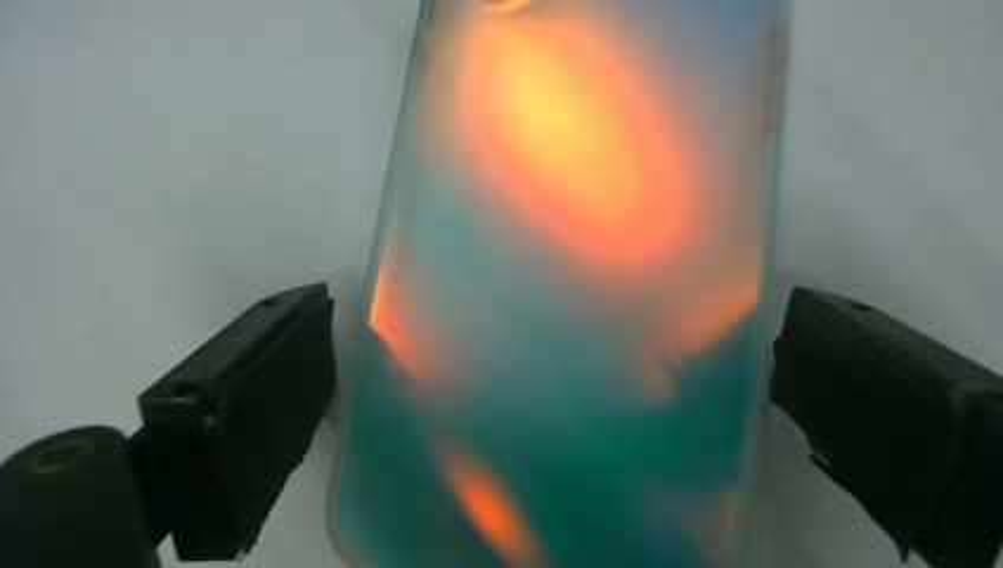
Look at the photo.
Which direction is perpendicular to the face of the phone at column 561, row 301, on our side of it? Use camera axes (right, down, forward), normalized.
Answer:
(0.01, -0.13, -0.99)
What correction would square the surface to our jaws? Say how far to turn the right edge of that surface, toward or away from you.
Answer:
0 degrees
